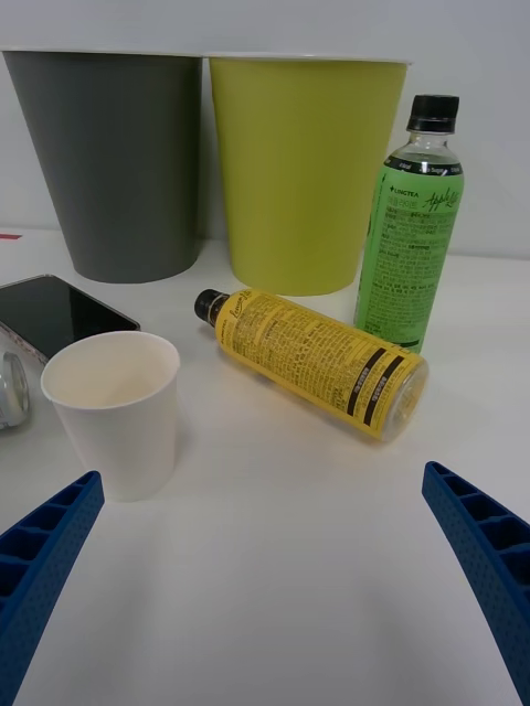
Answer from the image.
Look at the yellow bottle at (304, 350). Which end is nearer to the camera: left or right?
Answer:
right
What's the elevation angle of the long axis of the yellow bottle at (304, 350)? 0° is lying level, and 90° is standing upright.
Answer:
0°
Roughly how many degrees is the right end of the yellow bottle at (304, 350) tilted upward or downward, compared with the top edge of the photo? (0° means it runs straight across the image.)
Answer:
26° down
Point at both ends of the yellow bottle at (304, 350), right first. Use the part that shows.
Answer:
(415, 405) and (198, 297)
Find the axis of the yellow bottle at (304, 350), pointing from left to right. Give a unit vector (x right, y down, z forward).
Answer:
x=0.74, y=0.39, z=-0.55
